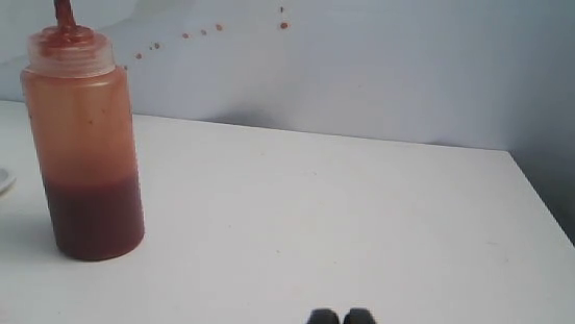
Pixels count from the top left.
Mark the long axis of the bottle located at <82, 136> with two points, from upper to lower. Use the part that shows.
<63, 0> and <98, 260>
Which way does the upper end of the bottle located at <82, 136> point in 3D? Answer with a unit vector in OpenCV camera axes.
(0.06, -0.93, -0.36)
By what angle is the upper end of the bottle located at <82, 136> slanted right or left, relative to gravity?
right by 1 degree
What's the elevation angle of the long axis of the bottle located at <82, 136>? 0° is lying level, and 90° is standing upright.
86 degrees
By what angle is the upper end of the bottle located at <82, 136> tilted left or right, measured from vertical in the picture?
left by 8 degrees
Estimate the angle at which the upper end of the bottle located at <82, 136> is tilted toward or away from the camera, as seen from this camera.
toward the camera by 19 degrees
